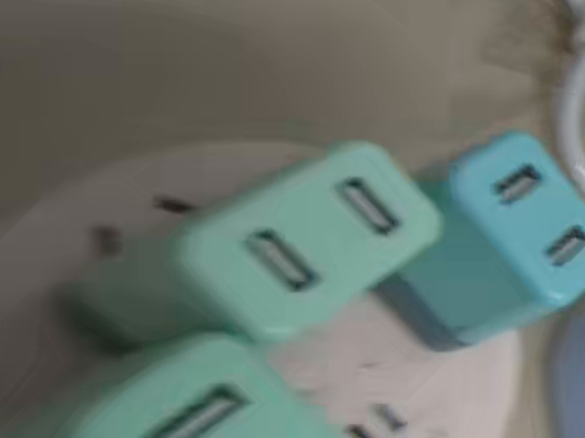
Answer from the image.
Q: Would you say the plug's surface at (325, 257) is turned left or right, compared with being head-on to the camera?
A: right
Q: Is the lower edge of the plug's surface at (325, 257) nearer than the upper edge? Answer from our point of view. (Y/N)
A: Y
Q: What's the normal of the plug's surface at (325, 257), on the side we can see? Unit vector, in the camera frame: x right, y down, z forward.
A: (0.41, -0.20, -0.89)
